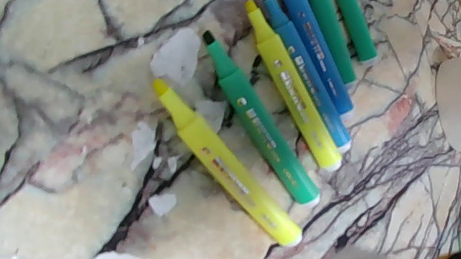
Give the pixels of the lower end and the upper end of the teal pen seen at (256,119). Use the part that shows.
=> (312,205) and (205,31)
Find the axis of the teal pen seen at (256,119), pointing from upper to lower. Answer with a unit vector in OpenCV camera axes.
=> [0.52, 0.79, 0.31]
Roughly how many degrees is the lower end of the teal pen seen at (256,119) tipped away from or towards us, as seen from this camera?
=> 20 degrees away
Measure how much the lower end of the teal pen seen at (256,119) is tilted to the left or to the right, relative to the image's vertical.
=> 32 degrees right
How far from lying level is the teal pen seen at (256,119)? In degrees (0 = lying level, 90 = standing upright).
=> 0 degrees
